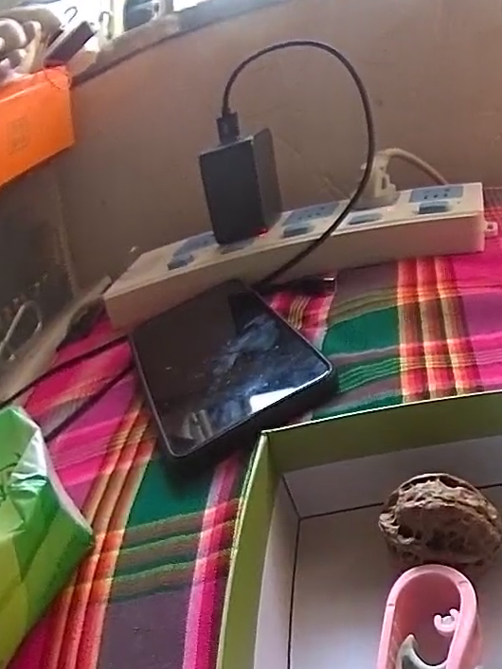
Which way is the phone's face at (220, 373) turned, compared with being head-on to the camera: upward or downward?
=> up
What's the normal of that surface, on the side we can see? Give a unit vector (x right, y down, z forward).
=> (-0.30, -0.85, -0.42)
